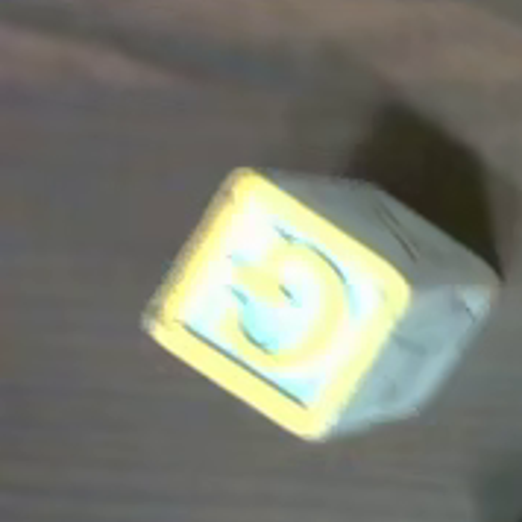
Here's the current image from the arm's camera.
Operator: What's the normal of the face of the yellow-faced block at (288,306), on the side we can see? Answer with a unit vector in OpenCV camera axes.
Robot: (-0.60, 0.03, -0.80)
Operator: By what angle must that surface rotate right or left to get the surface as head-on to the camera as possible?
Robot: turn it 36 degrees right
